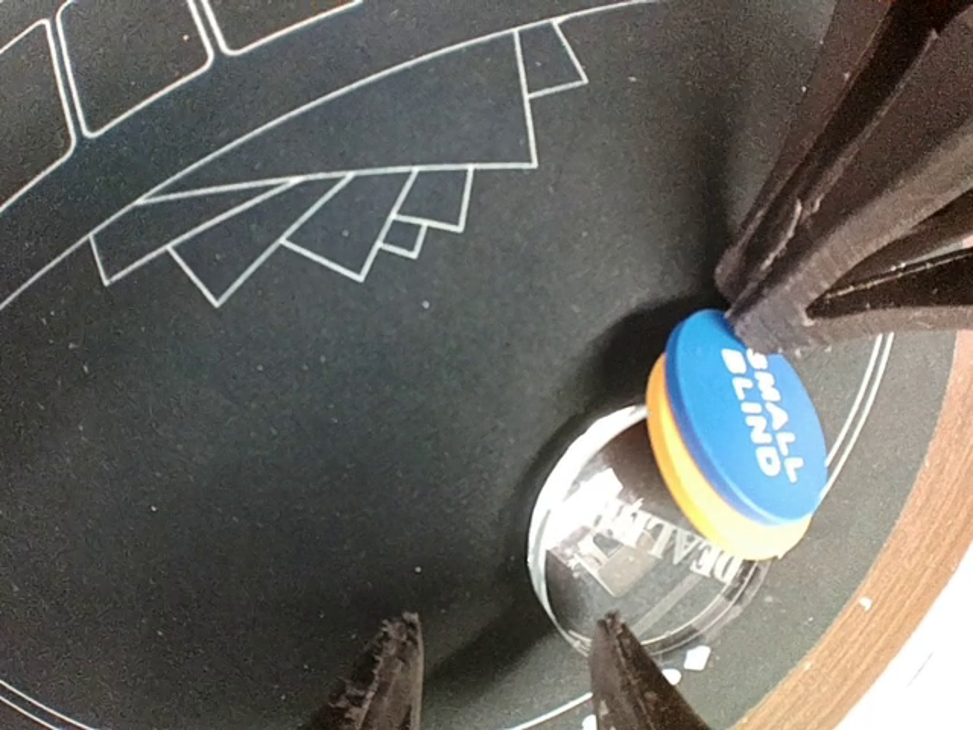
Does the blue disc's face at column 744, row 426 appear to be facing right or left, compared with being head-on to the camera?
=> Right.
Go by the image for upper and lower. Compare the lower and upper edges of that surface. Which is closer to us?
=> Lower.
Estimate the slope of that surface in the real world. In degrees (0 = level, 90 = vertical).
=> 30°.
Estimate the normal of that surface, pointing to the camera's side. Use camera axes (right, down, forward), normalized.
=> (0.34, -0.44, -0.83)
